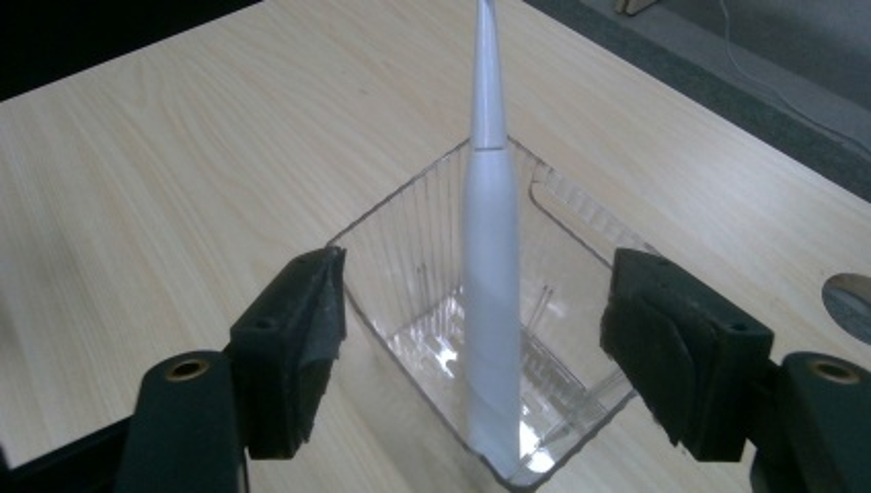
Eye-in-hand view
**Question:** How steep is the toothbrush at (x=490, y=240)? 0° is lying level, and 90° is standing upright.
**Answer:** 39°.

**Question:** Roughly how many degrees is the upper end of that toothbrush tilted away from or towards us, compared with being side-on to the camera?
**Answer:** 8° towards.

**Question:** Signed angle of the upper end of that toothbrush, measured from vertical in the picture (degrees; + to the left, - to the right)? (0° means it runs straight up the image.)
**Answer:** 1

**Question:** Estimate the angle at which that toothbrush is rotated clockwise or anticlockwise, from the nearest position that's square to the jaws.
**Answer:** 2° anticlockwise.

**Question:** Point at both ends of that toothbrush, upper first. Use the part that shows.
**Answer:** (x=487, y=0) and (x=493, y=477)

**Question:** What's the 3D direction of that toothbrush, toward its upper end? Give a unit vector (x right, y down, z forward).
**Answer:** x=-0.03, y=-0.99, z=-0.12

